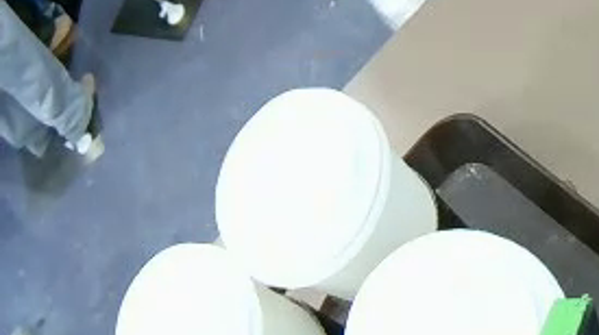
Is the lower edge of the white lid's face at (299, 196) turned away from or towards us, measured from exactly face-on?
Towards.
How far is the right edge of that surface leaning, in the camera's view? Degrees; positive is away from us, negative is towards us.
-36
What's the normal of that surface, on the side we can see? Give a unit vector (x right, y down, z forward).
[-0.58, -0.24, -0.78]
